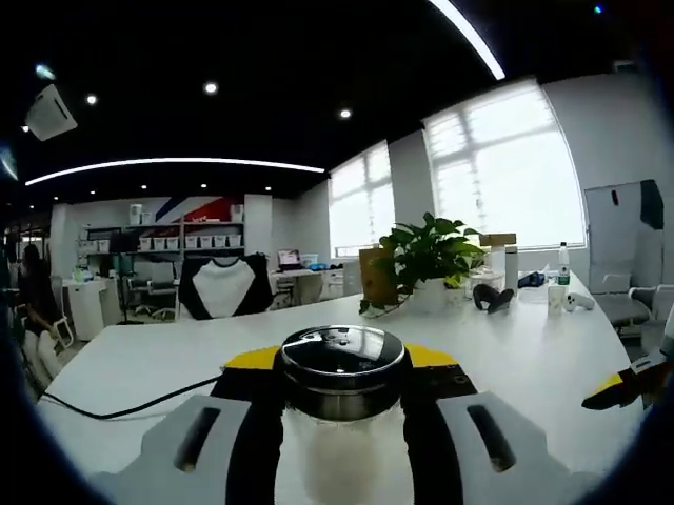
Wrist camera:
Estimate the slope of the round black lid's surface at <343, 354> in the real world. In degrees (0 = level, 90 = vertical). 6°
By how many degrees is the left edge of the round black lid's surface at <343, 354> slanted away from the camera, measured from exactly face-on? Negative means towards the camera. 2
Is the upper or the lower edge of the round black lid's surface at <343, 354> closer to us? Lower
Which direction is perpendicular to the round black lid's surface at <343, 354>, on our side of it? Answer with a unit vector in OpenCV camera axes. x=-0.02, y=-1.00, z=-0.09
